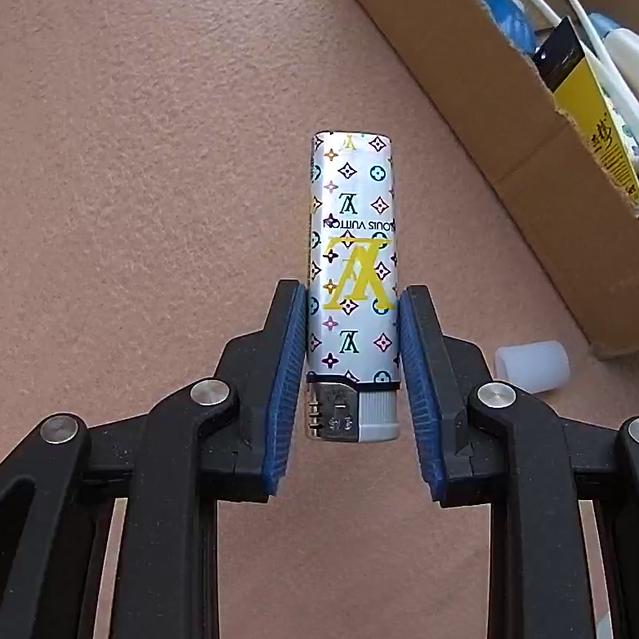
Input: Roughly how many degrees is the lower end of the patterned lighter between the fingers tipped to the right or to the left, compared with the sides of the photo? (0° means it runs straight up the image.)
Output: 1° right
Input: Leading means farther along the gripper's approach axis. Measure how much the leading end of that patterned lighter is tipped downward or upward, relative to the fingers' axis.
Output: 50° up
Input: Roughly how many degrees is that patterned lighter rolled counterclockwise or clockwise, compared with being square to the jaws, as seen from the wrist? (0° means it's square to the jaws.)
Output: 2° CCW
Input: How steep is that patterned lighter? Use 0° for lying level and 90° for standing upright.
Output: 2°
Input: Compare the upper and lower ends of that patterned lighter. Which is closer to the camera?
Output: Lower
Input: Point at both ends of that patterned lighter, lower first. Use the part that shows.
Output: (357, 441) and (349, 131)
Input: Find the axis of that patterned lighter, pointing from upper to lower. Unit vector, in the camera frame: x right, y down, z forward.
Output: [0.00, 0.99, -0.13]
